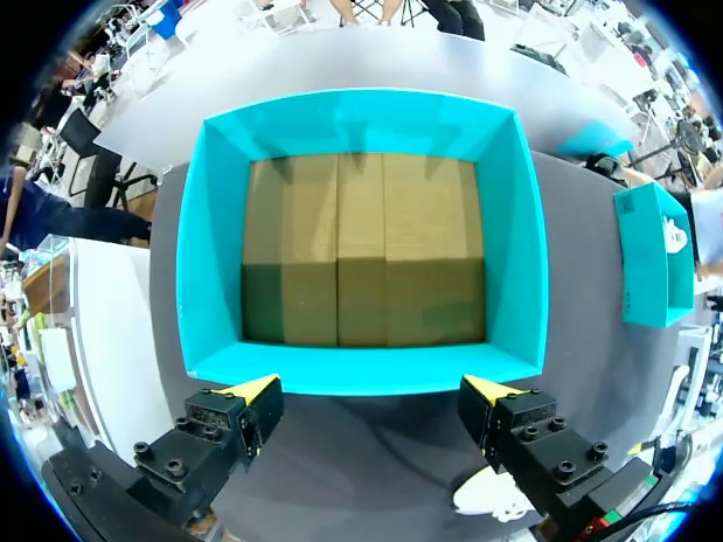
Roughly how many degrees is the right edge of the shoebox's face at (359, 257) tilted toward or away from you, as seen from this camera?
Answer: 2 deg toward.
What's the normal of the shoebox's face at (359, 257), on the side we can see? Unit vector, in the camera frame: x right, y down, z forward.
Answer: x=-0.03, y=-0.06, z=-1.00
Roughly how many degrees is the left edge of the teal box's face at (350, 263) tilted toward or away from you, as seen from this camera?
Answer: 4 deg away.
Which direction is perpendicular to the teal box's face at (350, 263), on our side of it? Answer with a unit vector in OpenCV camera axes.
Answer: x=-0.03, y=-0.06, z=-1.00
